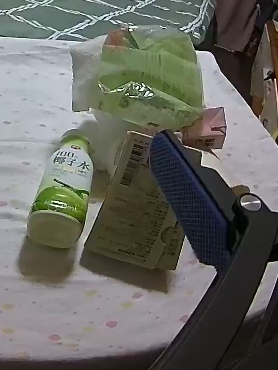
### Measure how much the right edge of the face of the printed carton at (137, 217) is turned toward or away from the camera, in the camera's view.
2° away from the camera

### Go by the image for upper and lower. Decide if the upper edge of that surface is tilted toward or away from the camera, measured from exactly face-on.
toward the camera

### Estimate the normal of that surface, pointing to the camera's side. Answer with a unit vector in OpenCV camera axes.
x=0.03, y=0.11, z=-0.99

